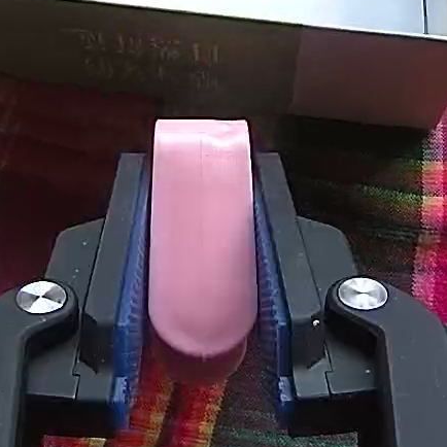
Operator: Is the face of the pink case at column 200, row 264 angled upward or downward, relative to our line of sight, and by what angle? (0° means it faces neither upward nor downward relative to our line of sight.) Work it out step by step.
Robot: Normal (right, down, forward): [-0.08, -0.32, -0.94]
Result: upward by 15 deg
